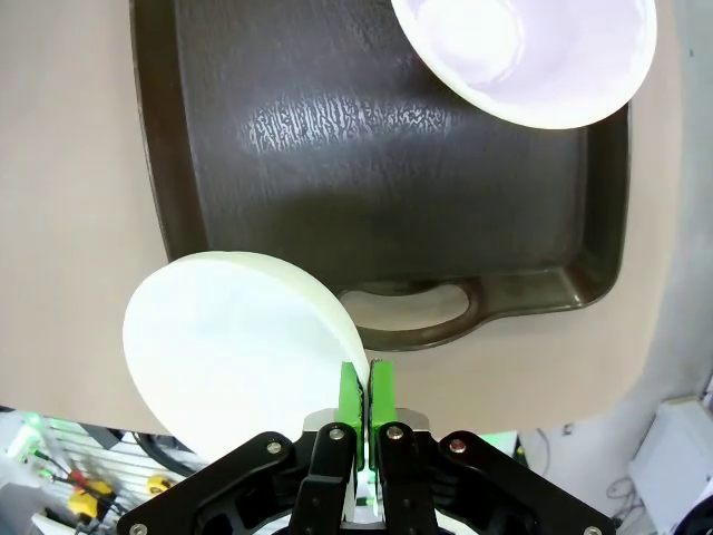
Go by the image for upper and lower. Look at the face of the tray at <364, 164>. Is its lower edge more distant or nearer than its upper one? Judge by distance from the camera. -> More distant
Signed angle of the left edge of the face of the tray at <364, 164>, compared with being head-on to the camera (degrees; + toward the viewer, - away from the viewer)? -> -2
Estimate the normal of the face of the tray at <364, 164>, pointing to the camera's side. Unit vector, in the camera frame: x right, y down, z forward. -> [-0.05, 0.39, -0.92]
